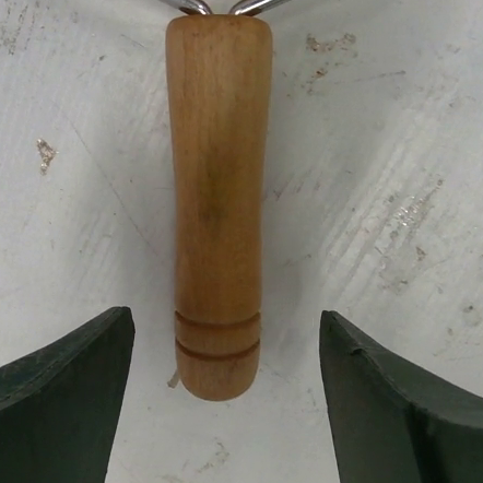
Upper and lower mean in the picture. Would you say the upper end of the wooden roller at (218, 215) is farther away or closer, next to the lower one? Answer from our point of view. Closer
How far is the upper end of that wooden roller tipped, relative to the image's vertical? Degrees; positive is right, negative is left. 1
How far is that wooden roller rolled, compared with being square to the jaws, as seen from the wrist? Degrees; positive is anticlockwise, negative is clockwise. -2
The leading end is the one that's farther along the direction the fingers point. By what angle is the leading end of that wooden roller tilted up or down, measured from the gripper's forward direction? Up by 60°
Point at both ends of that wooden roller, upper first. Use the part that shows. (220, 15) and (216, 400)
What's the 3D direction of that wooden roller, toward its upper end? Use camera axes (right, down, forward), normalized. (0.03, -0.95, -0.30)
